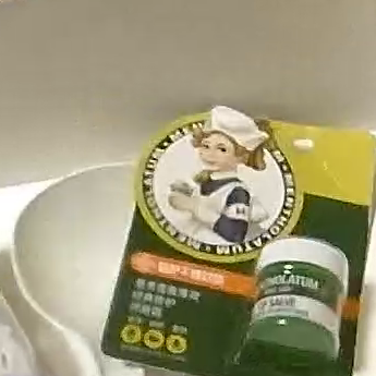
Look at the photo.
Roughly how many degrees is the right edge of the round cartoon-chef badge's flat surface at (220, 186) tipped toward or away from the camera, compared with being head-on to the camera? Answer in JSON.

{"direction": "away", "degrees": 5}

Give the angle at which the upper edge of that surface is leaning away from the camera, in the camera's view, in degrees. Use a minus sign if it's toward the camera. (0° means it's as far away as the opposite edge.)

29

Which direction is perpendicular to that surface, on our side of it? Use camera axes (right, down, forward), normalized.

x=0.04, y=-0.48, z=-0.88

